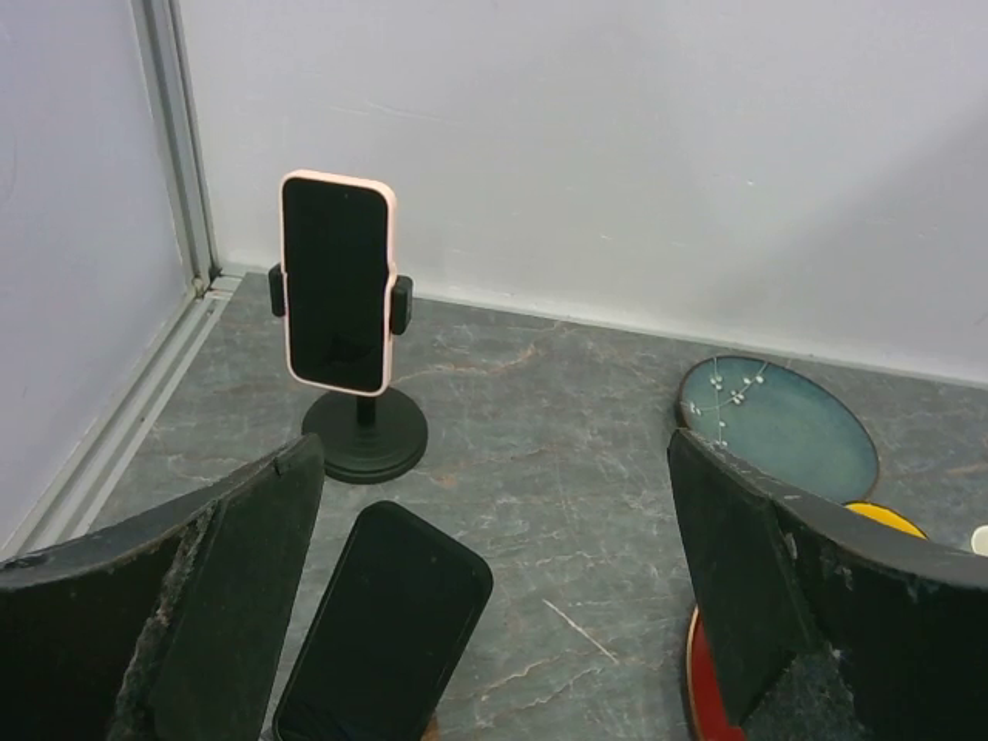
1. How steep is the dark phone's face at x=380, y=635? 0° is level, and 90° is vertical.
56°
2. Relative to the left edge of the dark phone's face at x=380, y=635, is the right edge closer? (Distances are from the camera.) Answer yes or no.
Yes
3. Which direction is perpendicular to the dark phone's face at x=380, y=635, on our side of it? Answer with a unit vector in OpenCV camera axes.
(-0.32, 0.02, -0.95)
